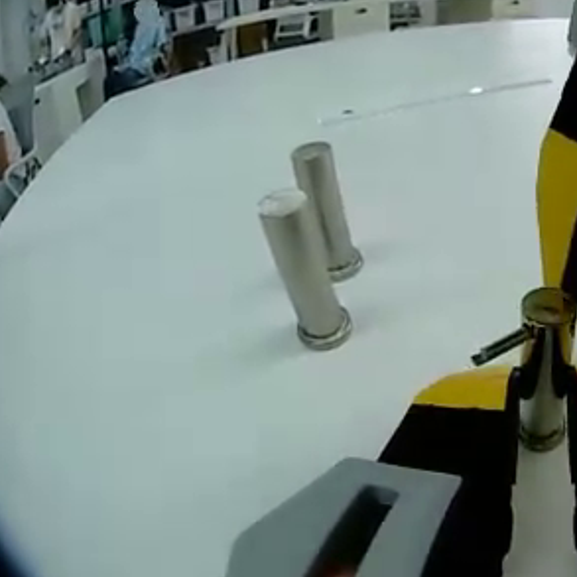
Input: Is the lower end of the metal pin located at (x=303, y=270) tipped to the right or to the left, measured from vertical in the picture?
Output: Right
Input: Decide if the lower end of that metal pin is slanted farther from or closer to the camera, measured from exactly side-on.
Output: Farther
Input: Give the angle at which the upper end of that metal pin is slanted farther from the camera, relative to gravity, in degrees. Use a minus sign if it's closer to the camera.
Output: 0
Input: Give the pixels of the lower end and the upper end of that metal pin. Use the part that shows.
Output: (x=334, y=347) and (x=279, y=190)
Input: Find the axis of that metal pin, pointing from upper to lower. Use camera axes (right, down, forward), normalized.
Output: x=0.30, y=0.74, z=0.61
